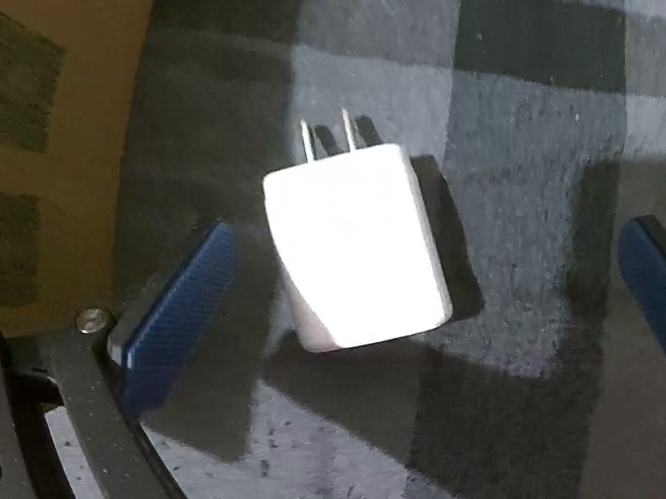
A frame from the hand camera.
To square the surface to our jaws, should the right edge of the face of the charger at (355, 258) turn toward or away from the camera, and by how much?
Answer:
Turn it away from the camera by 3°
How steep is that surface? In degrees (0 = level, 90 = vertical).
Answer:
5°
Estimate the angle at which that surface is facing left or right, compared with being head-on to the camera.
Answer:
Left by 12°
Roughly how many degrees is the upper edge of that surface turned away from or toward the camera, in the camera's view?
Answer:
Toward the camera by 6°
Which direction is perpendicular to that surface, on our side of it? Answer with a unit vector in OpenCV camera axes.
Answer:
(-0.25, 0.08, -0.96)
